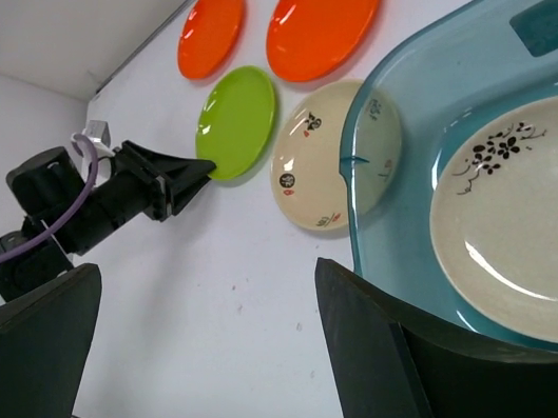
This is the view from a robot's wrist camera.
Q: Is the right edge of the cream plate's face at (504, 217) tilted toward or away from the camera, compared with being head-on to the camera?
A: Toward
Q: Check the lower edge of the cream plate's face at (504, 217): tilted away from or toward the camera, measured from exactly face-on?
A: Toward
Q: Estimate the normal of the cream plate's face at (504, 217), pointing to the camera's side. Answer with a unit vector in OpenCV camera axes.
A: [-0.58, -0.18, -0.79]
